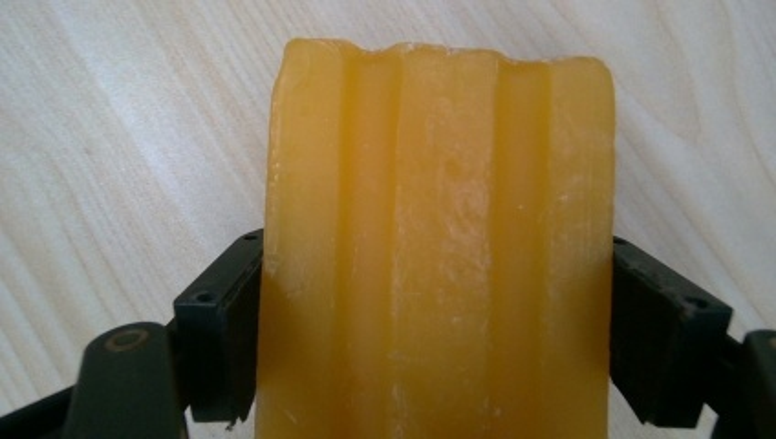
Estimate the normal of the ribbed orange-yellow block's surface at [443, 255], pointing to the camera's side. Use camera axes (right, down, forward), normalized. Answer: (0.00, -0.03, -1.00)
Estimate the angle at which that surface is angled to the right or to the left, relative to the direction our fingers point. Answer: 1° left
